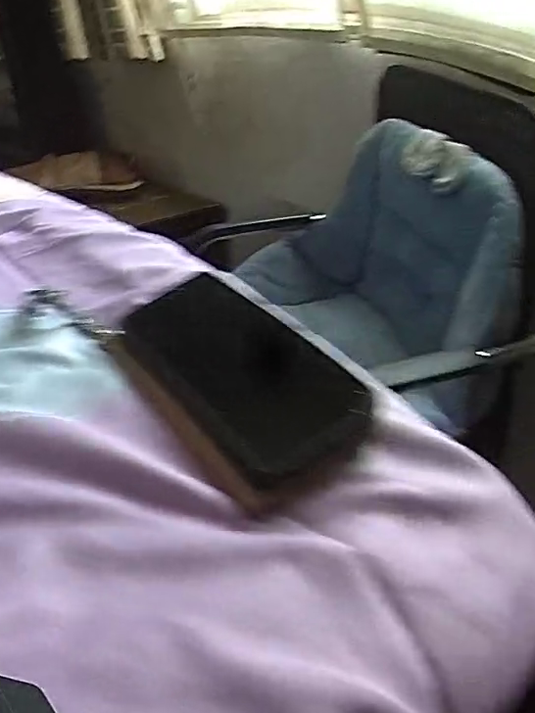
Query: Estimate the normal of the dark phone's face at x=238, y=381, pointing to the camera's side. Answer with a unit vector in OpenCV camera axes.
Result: [-0.11, -0.79, -0.60]
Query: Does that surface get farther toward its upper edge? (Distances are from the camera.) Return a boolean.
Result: True
